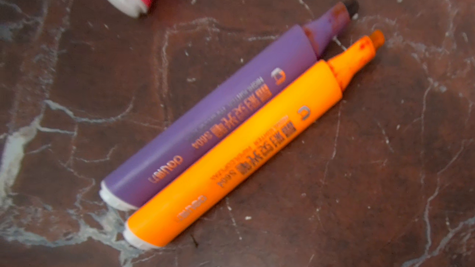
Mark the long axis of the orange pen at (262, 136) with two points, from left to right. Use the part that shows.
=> (133, 246) and (382, 34)
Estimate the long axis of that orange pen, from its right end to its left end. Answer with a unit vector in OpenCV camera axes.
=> x=-0.76, y=0.64, z=0.12
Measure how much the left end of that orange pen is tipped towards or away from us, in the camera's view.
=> 5 degrees away from us.
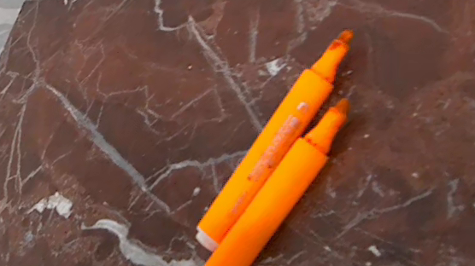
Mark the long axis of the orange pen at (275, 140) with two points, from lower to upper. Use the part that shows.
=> (201, 244) and (352, 32)
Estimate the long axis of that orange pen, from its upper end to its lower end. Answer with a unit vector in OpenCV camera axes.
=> x=-0.59, y=0.80, z=-0.03
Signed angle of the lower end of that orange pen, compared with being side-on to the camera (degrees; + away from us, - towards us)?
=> -3
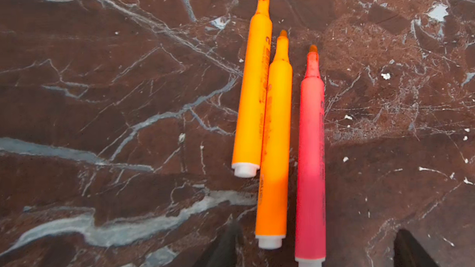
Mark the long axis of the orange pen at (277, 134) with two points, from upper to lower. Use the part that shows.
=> (283, 30) and (270, 249)
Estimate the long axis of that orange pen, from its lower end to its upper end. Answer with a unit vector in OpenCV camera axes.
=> x=0.10, y=-0.96, z=0.25
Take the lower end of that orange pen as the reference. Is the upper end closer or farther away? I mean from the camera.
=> Farther away.
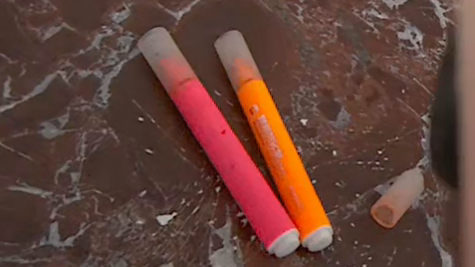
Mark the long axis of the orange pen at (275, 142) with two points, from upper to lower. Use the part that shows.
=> (224, 33) and (324, 248)
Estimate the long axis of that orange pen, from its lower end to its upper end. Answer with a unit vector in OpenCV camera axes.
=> x=-0.32, y=-0.76, z=0.57
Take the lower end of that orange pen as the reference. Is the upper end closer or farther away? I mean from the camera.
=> Farther away.
